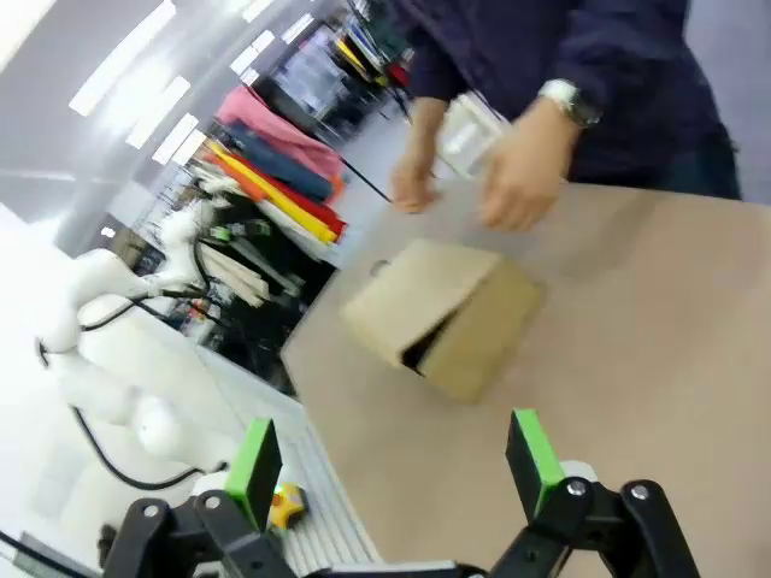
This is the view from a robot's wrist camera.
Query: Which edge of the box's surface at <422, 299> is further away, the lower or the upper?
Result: The upper edge.
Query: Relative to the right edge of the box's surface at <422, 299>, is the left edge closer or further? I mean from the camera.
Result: Further.
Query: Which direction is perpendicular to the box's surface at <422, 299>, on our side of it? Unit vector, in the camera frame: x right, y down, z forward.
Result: [-0.65, -0.64, -0.41]
